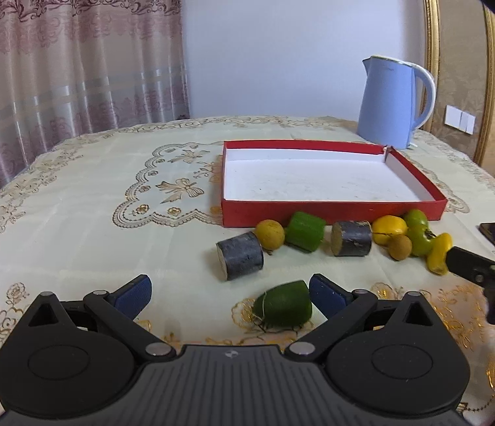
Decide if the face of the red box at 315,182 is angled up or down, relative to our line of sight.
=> Up
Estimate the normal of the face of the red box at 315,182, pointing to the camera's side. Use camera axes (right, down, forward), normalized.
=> (0.02, -0.80, -0.60)
